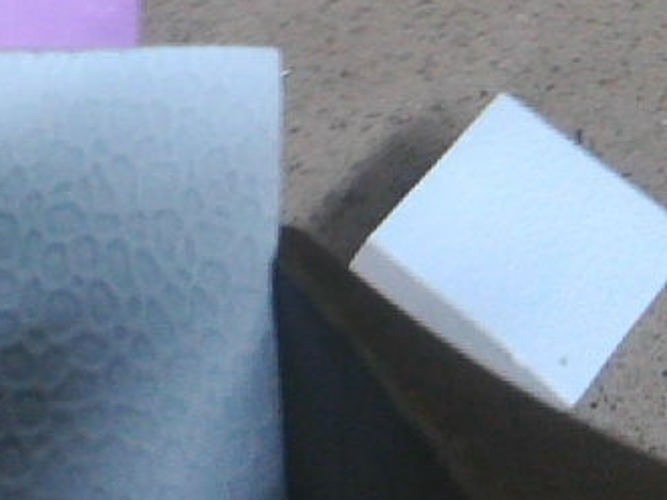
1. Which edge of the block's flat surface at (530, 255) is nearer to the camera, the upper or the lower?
Lower
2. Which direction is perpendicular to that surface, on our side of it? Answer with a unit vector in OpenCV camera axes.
x=0.16, y=-0.35, z=-0.92
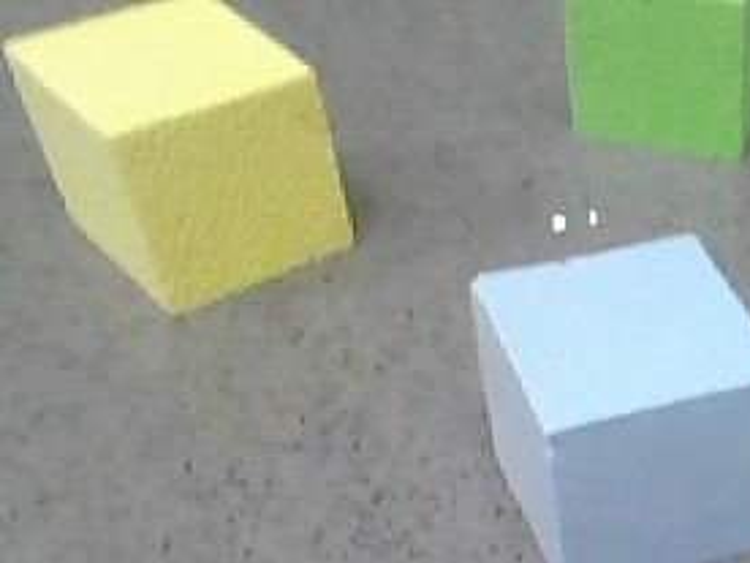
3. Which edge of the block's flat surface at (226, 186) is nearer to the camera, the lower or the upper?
Upper
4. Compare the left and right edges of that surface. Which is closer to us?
Left
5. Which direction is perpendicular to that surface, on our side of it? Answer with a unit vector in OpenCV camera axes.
x=0.49, y=0.46, z=-0.74
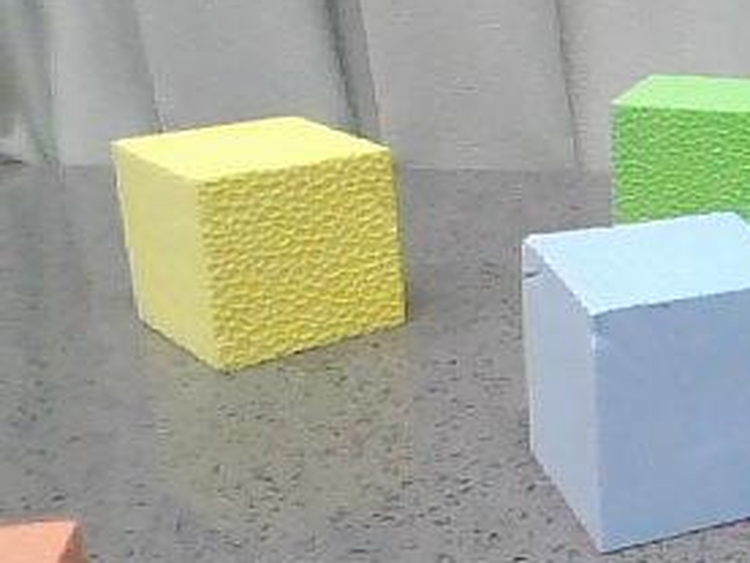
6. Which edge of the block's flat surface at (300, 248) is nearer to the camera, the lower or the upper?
Upper
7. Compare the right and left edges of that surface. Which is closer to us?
Left
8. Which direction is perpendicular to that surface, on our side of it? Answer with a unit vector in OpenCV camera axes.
x=0.46, y=0.25, z=-0.85
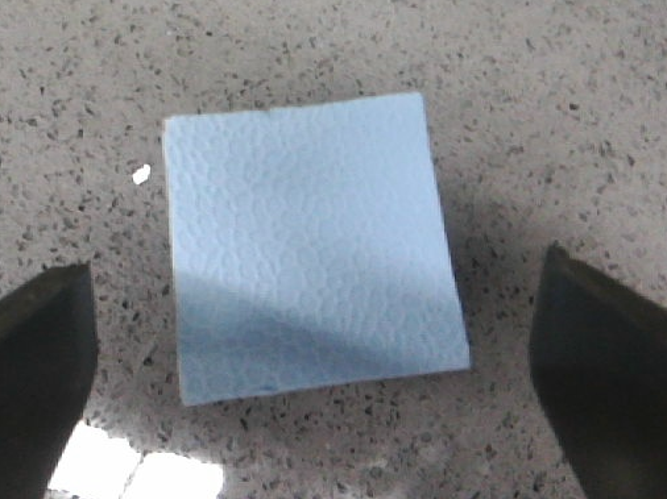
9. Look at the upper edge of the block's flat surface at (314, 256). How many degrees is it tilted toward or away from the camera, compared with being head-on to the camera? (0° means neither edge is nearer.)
5° away
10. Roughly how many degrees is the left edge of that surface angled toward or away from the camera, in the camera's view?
4° toward
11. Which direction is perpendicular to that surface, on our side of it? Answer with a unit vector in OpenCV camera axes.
x=0.10, y=-0.09, z=-0.99
